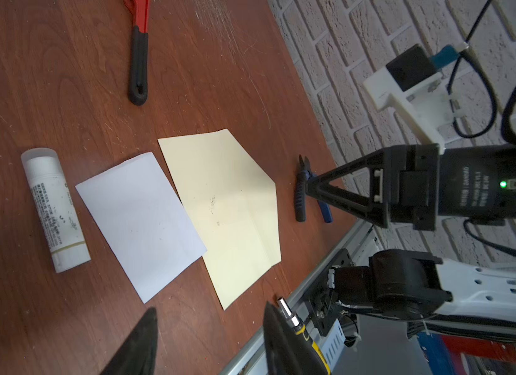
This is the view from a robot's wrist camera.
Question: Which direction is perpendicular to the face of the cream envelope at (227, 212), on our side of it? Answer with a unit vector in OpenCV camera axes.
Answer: [0.72, -0.31, -0.62]

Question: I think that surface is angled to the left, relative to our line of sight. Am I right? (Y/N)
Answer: N

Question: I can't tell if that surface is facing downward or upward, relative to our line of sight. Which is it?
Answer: up

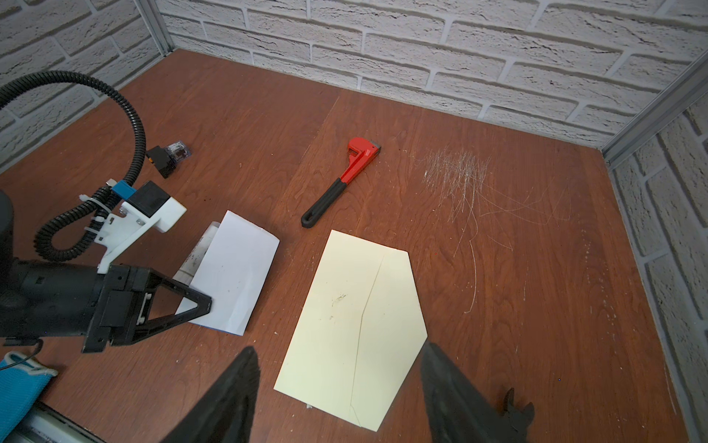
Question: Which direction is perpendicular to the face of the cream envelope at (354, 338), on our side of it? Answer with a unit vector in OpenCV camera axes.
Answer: [0.06, -0.54, -0.84]

